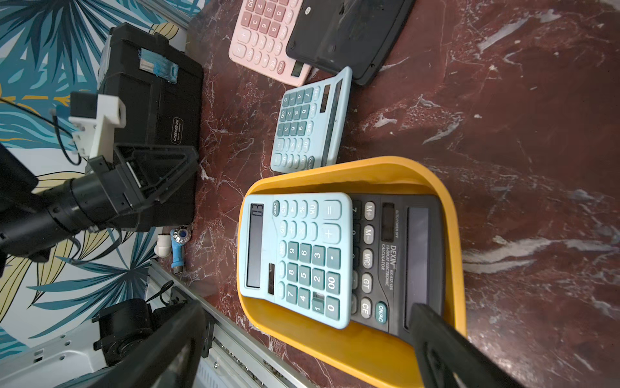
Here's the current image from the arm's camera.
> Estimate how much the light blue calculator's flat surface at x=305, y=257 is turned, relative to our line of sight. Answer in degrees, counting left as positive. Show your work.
Normal (right, down, forward): [-0.60, -0.09, -0.79]
Result: 39
